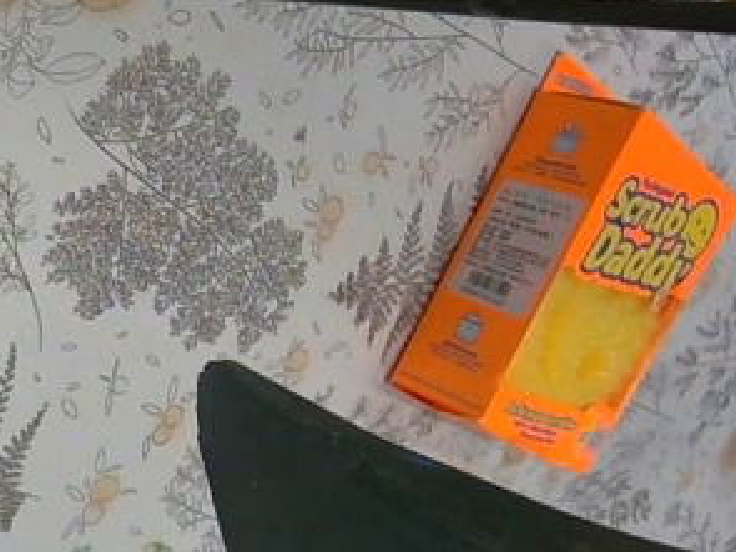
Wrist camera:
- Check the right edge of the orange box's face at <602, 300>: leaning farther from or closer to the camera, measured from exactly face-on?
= Farther from the camera
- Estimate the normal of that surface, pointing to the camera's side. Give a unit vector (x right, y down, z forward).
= x=0.75, y=0.33, z=-0.58
